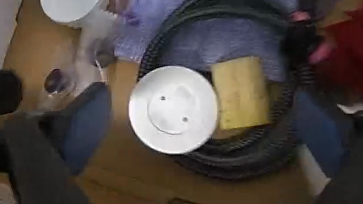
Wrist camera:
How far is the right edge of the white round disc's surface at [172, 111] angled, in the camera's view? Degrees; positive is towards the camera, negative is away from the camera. 3
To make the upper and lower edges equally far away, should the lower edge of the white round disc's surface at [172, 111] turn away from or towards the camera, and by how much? Turn it 7 degrees away from the camera.
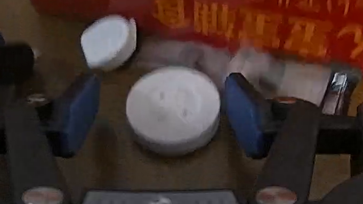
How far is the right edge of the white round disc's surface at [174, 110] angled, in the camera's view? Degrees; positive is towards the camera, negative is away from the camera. 6
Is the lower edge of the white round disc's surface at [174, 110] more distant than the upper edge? Nope.
